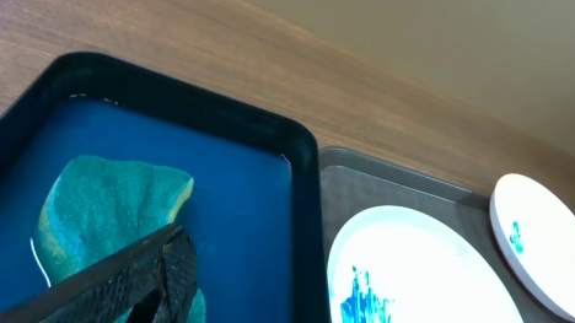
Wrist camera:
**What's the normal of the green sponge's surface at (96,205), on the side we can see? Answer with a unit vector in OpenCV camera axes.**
(0.38, -0.62, -0.68)

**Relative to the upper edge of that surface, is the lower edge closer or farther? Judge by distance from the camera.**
Closer.

